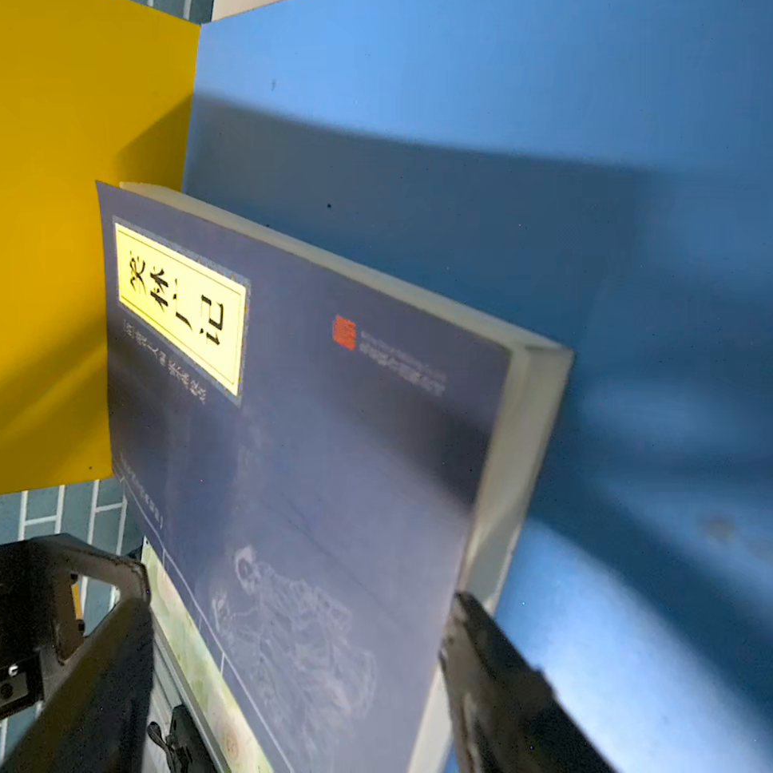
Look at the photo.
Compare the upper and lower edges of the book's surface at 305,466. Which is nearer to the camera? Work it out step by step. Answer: Normal (right, down, forward): [-0.70, 0.14, -0.70]
Result: the upper edge
